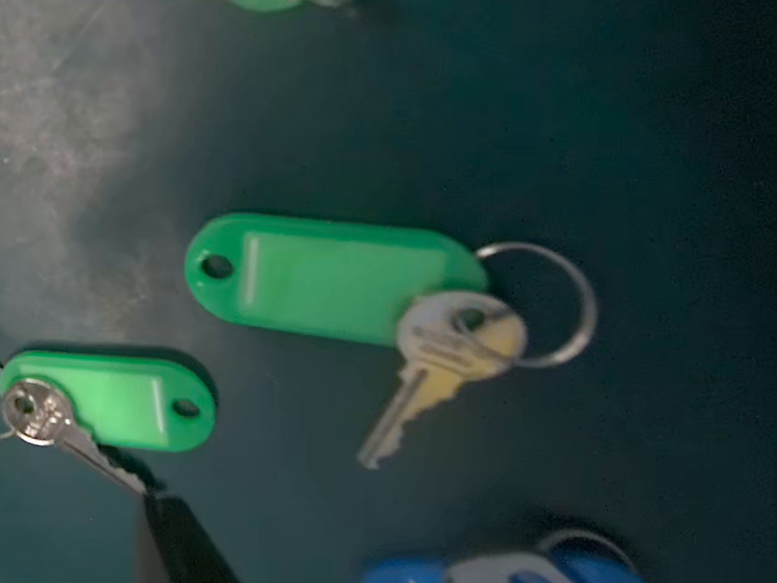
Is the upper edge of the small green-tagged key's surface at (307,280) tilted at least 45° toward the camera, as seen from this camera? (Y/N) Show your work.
Normal (right, down, forward): (0.12, 0.47, -0.87)
Result: N
